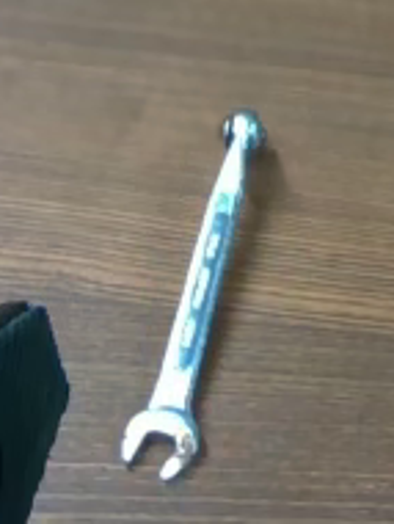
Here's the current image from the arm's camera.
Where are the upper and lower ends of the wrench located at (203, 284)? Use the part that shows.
(248, 110) and (152, 479)
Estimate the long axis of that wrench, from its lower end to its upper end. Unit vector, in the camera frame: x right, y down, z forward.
[0.19, -0.79, 0.58]
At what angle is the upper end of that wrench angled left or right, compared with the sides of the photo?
15° right
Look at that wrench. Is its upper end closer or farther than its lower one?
farther
